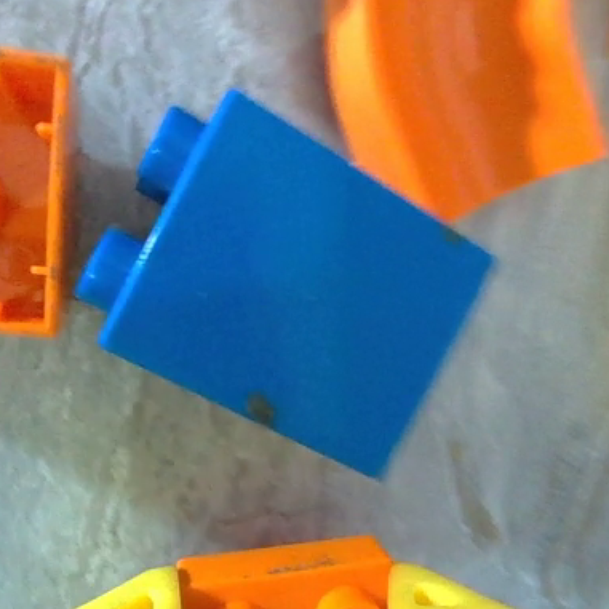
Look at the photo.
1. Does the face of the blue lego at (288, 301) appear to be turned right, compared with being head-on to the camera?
yes
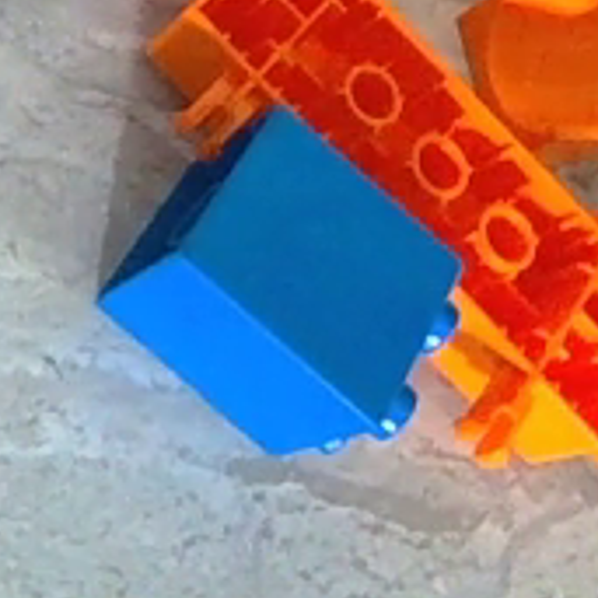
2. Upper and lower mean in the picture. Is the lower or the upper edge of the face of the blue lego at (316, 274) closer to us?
lower
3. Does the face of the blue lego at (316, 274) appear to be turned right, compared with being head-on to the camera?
yes
